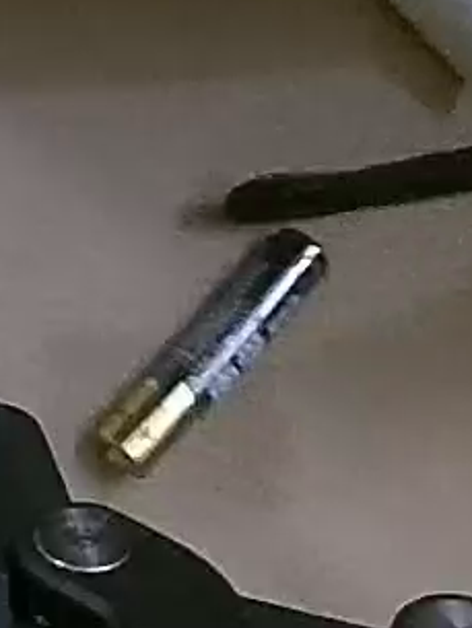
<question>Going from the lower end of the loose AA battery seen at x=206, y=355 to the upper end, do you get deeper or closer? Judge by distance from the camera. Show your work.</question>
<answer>Ends: upper x=310, y=235; lower x=98, y=471
Axis, lower to upper (right, down, forward): [0.64, -0.72, 0.27]
Result: deeper</answer>
